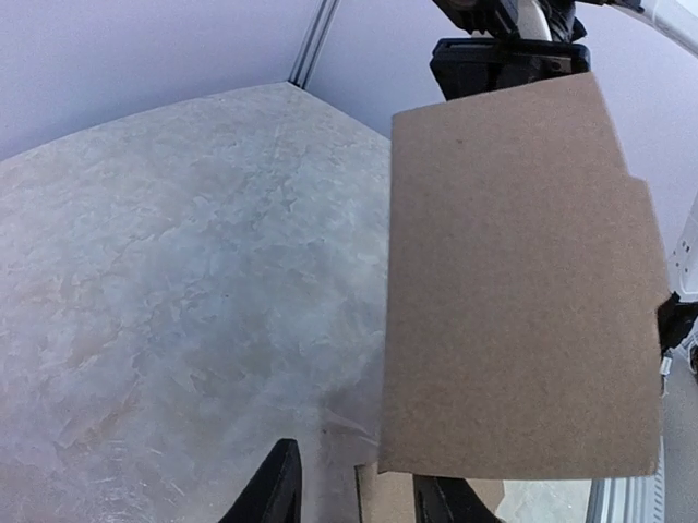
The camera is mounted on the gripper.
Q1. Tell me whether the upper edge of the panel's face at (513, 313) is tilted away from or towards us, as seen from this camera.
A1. Away.

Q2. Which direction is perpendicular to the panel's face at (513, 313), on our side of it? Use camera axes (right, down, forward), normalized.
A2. [-0.42, -0.37, -0.83]

